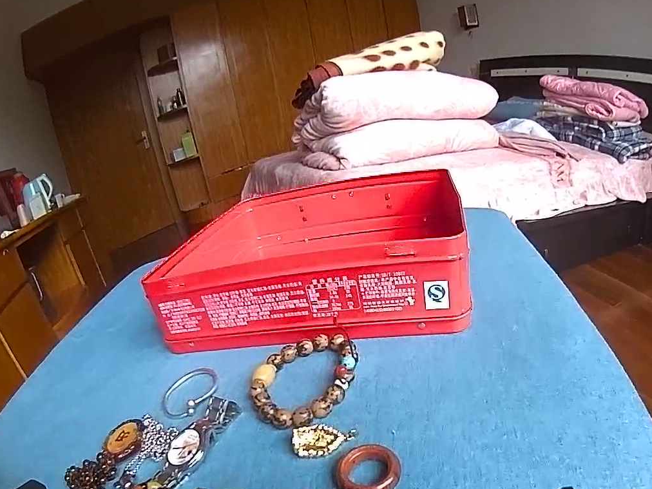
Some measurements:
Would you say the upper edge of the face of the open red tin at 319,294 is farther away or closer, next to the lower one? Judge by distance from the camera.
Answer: Closer
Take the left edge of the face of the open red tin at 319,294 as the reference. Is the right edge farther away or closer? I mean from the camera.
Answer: Closer
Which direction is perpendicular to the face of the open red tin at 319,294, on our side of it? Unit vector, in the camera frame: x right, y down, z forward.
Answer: [-0.22, 0.35, -0.91]
